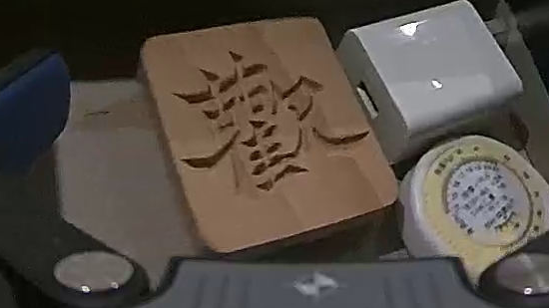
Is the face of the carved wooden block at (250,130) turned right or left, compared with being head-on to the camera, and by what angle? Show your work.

Normal (right, down, forward): x=0.22, y=-0.42, z=-0.88
Result: right by 13 deg

